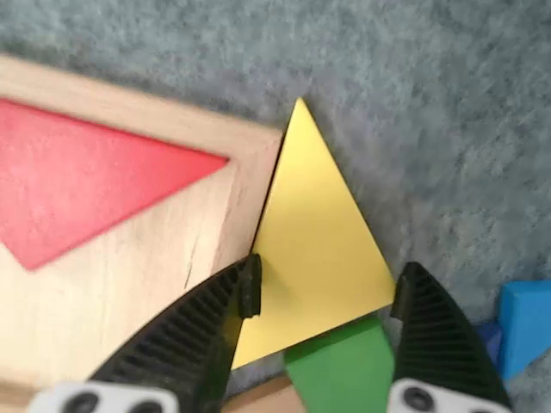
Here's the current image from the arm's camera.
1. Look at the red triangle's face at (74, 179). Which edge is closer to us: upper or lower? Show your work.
Normal (right, down, forward): x=0.03, y=0.36, z=-0.93
Result: the upper edge
